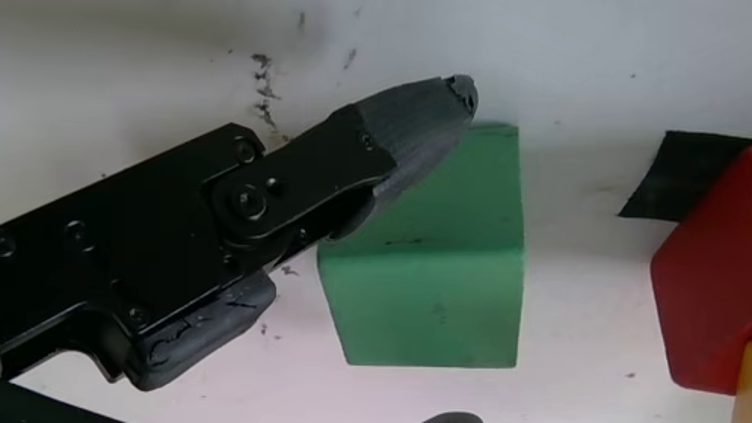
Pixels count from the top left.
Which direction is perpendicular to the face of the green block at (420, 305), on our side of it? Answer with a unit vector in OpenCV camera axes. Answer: x=-0.04, y=0.65, z=-0.76
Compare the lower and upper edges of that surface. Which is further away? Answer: lower
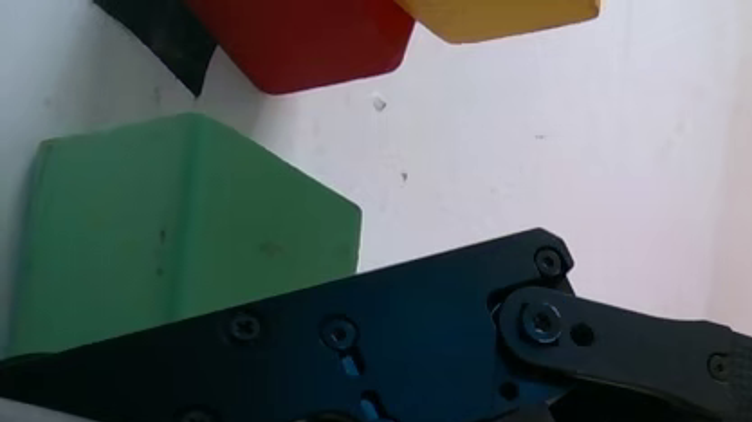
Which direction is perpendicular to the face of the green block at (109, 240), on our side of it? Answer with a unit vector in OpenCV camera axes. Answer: x=-0.60, y=-0.35, z=-0.72
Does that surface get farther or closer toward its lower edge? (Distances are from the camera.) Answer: closer
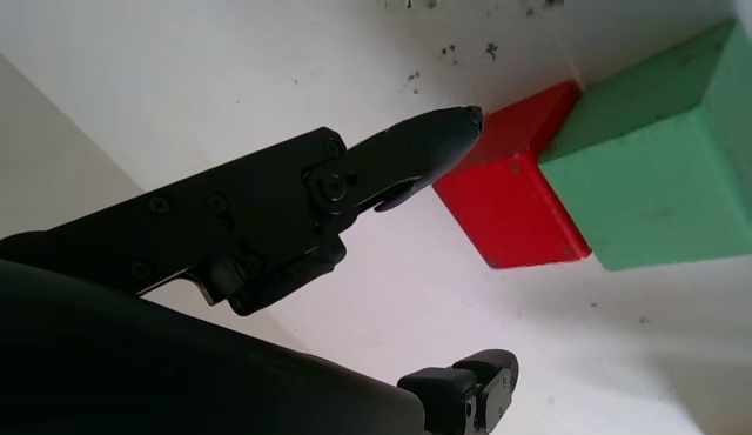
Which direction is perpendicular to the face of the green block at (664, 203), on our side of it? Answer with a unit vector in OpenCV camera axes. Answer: x=-0.54, y=0.65, z=-0.54
